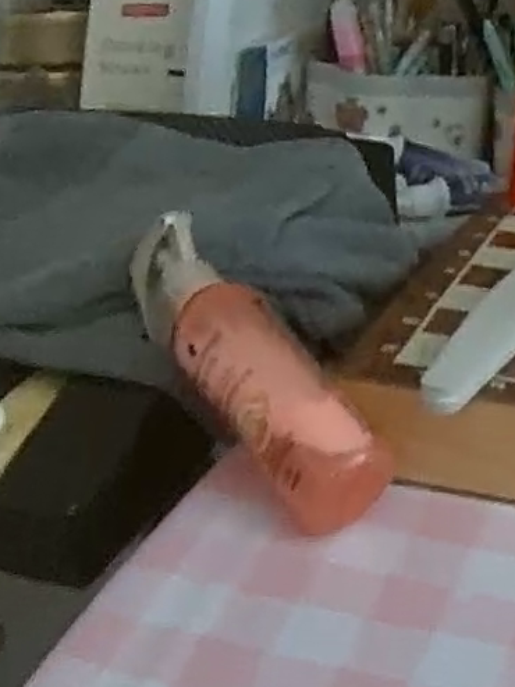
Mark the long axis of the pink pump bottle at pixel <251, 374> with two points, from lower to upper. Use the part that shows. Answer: <367, 509> and <141, 236>
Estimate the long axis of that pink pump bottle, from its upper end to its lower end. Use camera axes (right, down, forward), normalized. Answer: (0.53, 0.60, -0.60)
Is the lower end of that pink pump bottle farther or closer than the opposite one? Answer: closer
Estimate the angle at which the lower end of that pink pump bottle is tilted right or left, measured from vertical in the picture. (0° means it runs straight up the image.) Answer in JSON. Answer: {"direction": "right", "degrees": 40}
